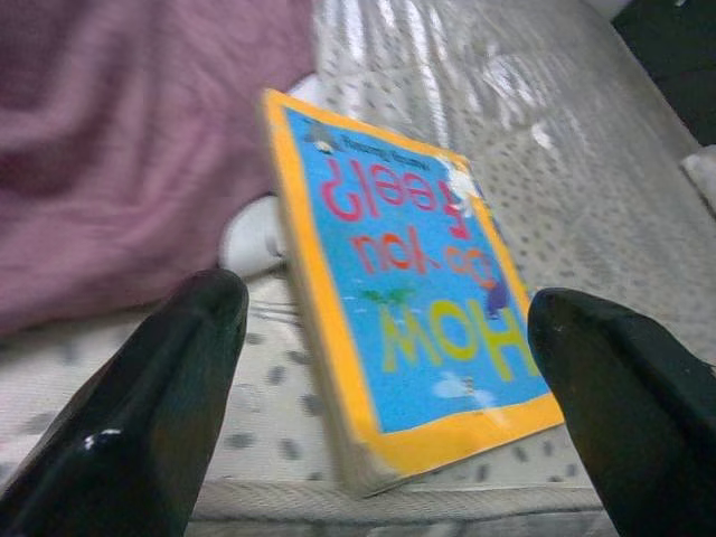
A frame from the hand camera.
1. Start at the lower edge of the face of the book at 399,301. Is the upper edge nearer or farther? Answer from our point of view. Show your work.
Normal (right, down, forward): [0.60, -0.50, -0.63]
Result: Farther.
